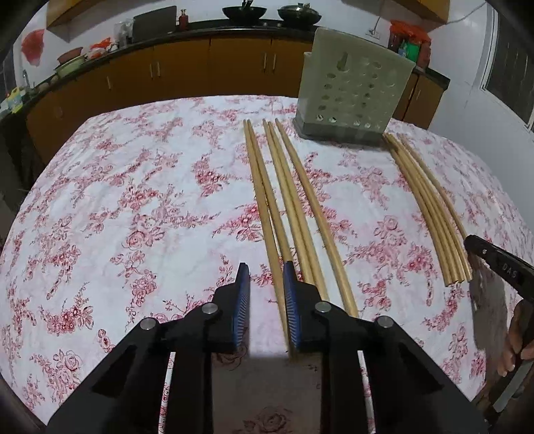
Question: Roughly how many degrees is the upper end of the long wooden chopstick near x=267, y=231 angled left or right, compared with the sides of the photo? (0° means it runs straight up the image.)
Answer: Left by 11 degrees.

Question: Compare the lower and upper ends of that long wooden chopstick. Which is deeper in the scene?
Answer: Upper.

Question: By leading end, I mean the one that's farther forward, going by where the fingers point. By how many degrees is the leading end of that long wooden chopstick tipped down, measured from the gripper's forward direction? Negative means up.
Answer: -38

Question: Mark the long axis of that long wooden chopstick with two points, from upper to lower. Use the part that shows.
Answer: x=245, y=120 and x=289, y=342

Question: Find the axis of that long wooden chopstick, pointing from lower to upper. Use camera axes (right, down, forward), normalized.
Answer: [-0.16, -0.79, 0.59]

